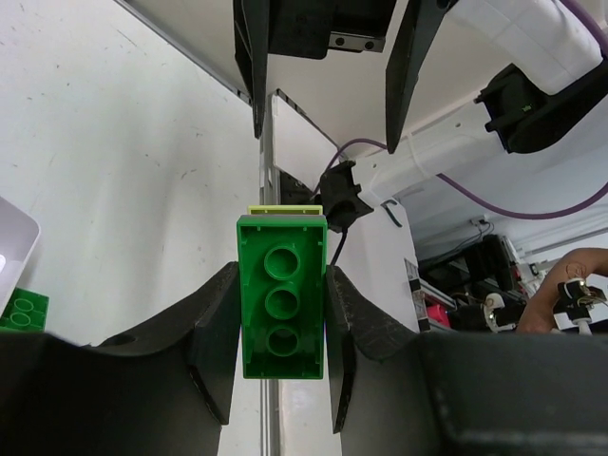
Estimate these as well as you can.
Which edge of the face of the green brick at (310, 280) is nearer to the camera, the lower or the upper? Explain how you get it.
Normal (right, down, forward): [-0.01, 0.22, -0.98]
Result: The upper edge

